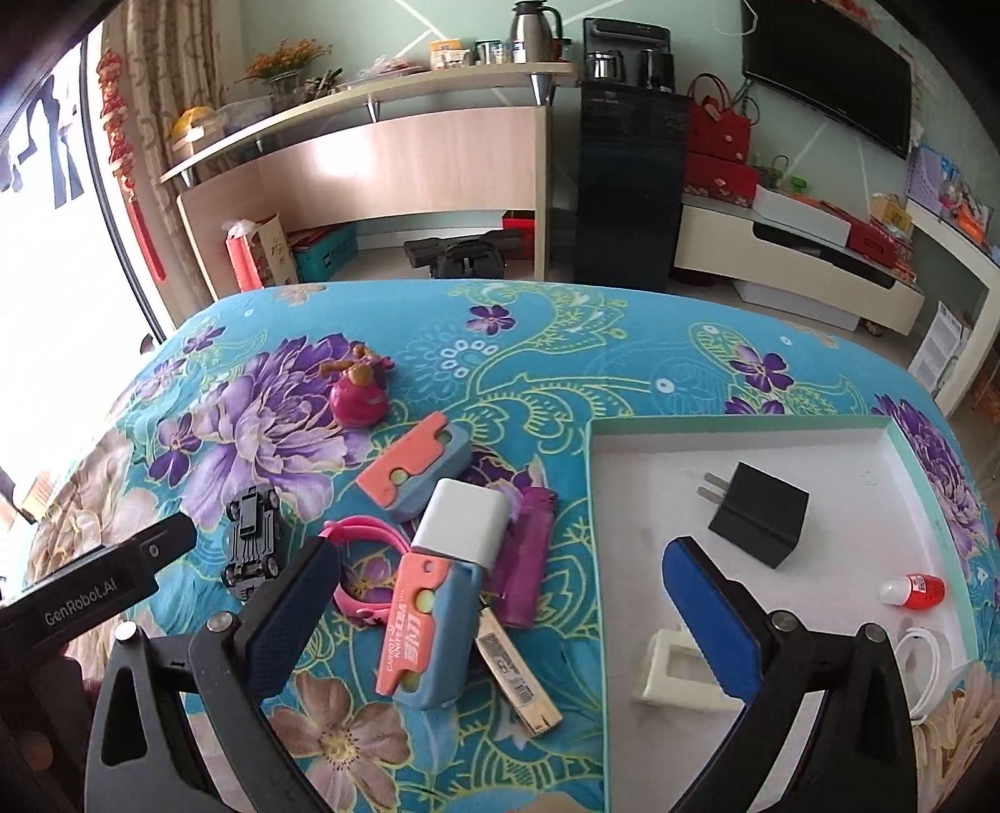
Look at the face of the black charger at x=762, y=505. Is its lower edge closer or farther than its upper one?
Closer.

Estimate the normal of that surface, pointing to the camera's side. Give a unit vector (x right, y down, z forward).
(-0.15, -0.74, -0.65)

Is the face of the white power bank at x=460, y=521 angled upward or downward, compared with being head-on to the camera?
Up.

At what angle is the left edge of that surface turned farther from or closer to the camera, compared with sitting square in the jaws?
1 degree farther.

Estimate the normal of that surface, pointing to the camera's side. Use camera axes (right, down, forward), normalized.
(-0.02, -0.68, -0.73)

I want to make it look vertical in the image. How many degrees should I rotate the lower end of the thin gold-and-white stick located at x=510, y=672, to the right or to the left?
Turn it 30 degrees left.

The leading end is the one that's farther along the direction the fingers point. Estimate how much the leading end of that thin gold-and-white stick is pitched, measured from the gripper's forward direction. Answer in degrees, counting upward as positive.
28

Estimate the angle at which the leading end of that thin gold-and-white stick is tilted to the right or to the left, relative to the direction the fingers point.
30 degrees left.

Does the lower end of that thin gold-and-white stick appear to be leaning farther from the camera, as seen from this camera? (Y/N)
N

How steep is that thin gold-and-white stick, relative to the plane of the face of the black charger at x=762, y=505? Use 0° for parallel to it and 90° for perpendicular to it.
2 degrees.

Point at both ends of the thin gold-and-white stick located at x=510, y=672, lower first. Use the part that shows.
x=546, y=731 and x=476, y=611

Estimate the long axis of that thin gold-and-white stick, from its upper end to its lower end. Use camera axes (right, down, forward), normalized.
(0.46, 0.56, -0.69)

